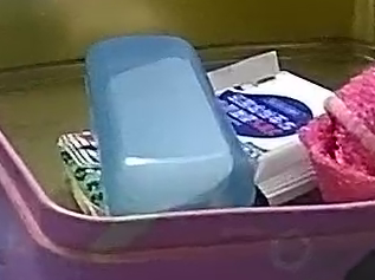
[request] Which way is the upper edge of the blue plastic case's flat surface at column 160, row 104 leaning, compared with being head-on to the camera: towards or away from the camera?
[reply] away
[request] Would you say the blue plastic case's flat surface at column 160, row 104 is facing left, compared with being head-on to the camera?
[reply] yep
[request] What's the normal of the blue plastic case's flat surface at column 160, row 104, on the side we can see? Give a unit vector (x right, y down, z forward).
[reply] (-0.12, -0.89, -0.44)
